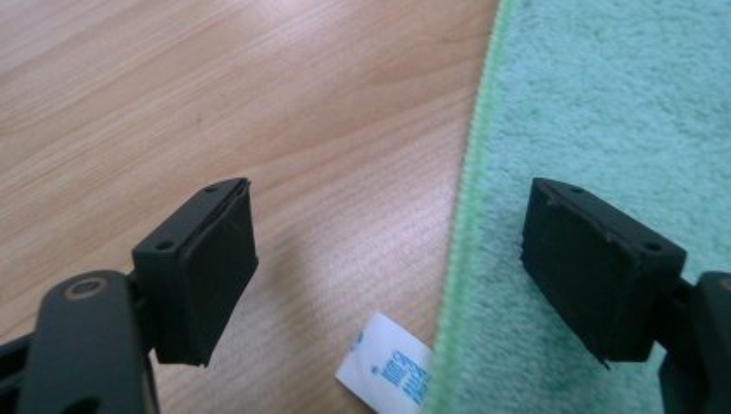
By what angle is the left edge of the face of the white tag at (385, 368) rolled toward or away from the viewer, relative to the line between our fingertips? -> 7 deg away
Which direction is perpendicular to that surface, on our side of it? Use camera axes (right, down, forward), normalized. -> (-0.12, -0.34, -0.93)
